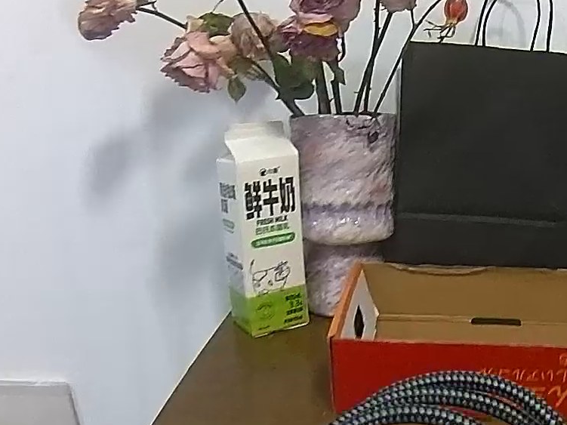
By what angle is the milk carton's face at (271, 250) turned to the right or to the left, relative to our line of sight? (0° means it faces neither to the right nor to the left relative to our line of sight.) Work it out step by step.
Normal (right, down, forward): x=0.39, y=0.13, z=-0.91
Result: 23 degrees right

